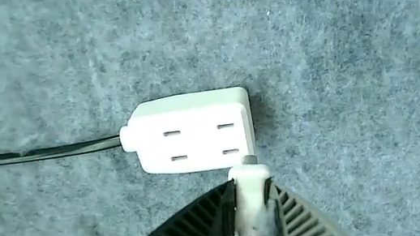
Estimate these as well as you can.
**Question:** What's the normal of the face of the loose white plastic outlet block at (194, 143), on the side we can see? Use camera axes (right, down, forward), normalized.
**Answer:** x=-0.14, y=0.39, z=-0.91

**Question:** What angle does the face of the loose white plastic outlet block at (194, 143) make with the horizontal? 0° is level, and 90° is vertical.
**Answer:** 5°

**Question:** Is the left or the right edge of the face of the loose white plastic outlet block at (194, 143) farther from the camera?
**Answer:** the left edge

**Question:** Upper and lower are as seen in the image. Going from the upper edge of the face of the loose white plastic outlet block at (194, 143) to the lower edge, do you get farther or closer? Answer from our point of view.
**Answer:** farther

